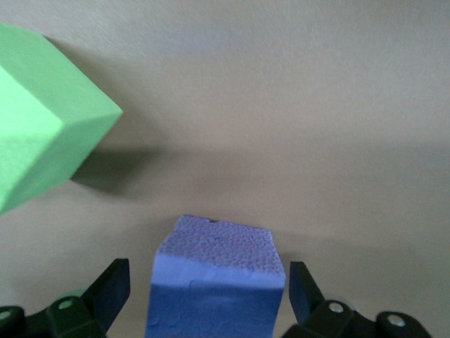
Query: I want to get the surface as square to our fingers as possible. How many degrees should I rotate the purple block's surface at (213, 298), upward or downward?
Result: Turn it 7 degrees up.
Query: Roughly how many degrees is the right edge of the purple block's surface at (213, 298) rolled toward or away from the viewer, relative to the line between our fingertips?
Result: 1 degree toward.
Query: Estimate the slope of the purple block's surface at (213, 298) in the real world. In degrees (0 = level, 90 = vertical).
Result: 4 degrees.
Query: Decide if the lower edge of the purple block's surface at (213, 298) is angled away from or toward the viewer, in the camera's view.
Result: Away.
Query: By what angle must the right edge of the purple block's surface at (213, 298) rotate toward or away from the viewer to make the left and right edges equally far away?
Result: Turn it 5 degrees away from the viewer.
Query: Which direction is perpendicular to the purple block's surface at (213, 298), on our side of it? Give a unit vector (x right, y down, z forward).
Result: [-0.03, 0.20, -0.98]
